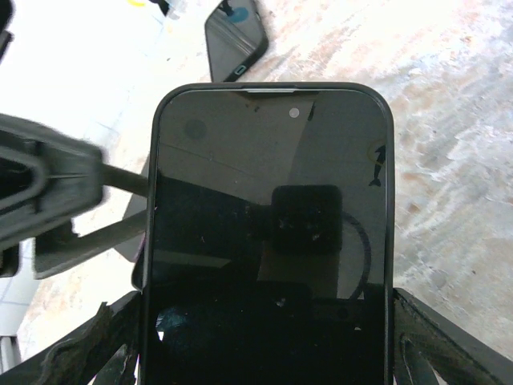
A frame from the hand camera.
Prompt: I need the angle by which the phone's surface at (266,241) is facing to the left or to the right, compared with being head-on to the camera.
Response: 3 deg left

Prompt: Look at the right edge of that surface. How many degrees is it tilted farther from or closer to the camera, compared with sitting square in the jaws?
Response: 4 deg closer

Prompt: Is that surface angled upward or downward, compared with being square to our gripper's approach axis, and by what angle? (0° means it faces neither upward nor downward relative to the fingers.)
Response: 32 deg up

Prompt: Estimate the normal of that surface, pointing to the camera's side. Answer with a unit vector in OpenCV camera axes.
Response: (-0.09, -0.11, -0.99)

